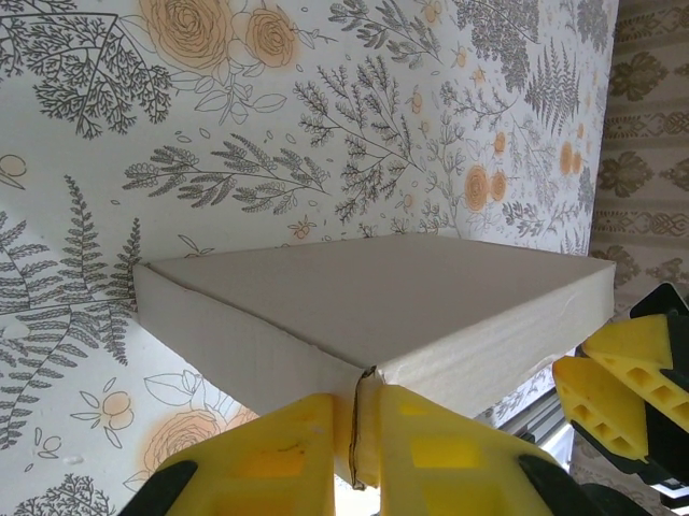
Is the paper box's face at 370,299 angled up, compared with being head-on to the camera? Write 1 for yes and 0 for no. 1
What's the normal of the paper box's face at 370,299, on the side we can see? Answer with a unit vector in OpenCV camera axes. [0.05, -0.98, -0.20]
